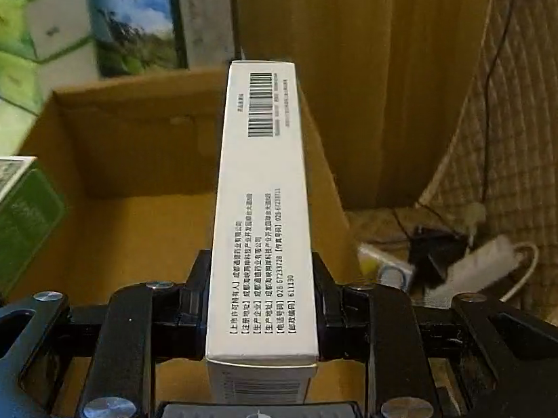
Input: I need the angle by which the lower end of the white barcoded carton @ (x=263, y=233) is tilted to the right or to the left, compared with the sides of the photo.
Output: 2 degrees right
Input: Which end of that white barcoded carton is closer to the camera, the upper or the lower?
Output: lower
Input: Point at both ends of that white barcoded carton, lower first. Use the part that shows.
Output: (x=269, y=403) and (x=257, y=61)
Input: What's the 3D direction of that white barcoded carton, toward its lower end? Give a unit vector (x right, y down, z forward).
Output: x=0.05, y=0.69, z=-0.73
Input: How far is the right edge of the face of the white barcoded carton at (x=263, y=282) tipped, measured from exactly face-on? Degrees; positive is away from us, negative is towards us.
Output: -3
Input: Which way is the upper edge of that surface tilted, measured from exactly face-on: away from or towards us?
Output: away
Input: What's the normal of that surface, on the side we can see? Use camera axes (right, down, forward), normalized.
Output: x=-0.03, y=-0.76, z=-0.65
